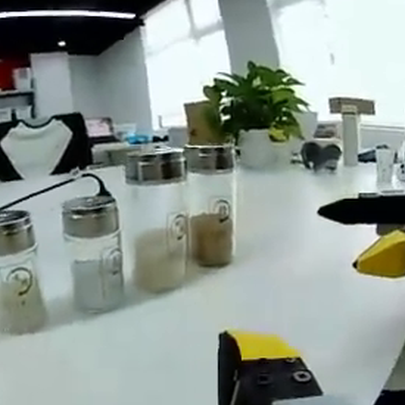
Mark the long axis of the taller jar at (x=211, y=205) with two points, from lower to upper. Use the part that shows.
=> (x=208, y=265) and (x=210, y=145)
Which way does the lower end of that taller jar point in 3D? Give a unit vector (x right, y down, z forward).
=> [-0.01, 0.98, 0.19]
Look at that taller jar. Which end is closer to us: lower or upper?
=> upper
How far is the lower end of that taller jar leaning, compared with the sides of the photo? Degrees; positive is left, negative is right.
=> 1
